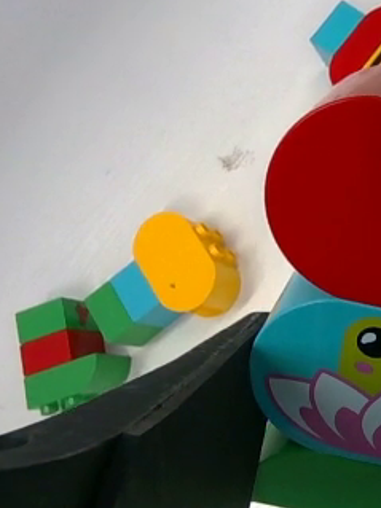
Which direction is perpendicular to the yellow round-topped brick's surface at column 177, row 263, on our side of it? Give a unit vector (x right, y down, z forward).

x=-0.48, y=-0.21, z=-0.85

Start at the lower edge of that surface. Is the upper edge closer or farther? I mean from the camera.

farther

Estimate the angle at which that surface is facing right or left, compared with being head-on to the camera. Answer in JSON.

{"direction": "left", "degrees": 31}

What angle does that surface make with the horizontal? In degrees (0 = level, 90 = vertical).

1 degree

